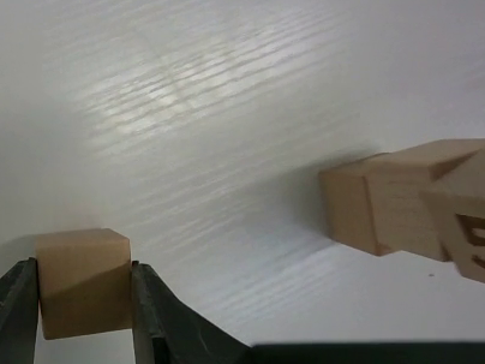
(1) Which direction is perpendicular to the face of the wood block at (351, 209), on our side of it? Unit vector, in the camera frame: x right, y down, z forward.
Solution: x=-0.90, y=0.26, z=-0.35
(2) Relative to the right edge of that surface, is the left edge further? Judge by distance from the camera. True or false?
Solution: true
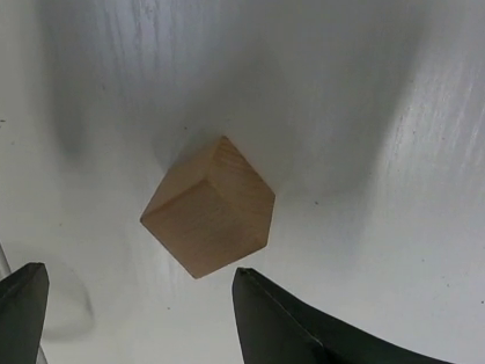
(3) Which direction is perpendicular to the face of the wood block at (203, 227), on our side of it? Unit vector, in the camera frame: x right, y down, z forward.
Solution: x=-0.12, y=0.47, z=-0.87
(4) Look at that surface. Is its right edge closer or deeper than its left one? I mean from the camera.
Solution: closer
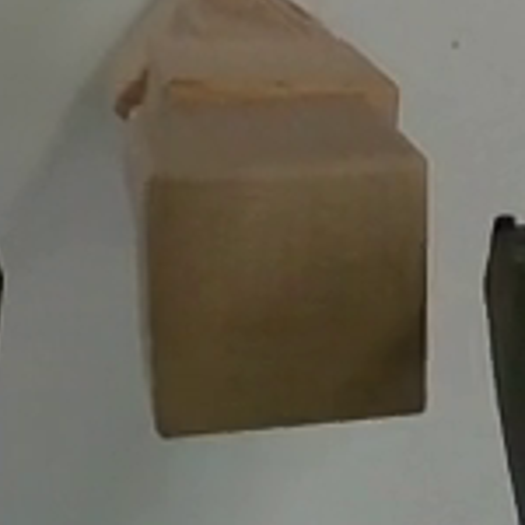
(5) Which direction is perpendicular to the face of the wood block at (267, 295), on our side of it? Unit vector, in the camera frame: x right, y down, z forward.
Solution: x=0.12, y=0.32, z=-0.94
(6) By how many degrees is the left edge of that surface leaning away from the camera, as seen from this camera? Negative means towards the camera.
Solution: -8
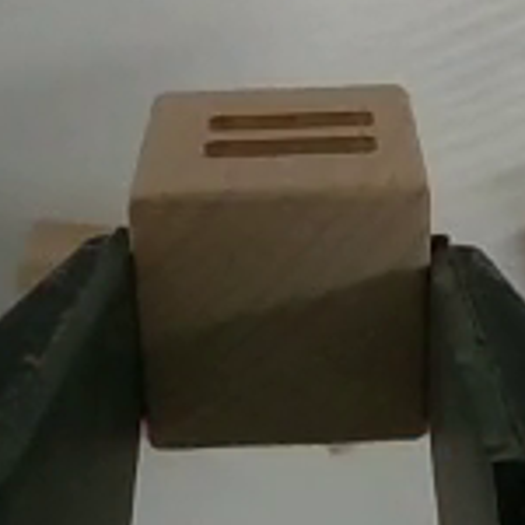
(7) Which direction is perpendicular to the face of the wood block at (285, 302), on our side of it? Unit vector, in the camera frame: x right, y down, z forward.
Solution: x=-0.01, y=0.49, z=-0.87
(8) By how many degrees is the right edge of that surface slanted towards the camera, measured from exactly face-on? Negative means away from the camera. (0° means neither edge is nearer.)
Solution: 0
